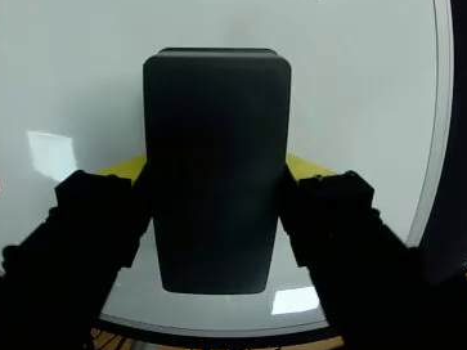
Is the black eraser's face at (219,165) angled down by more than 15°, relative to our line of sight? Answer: yes
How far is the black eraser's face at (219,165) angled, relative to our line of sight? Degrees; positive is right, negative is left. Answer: 2
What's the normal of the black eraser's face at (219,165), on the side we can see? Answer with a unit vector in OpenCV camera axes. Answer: x=0.08, y=0.44, z=-0.89
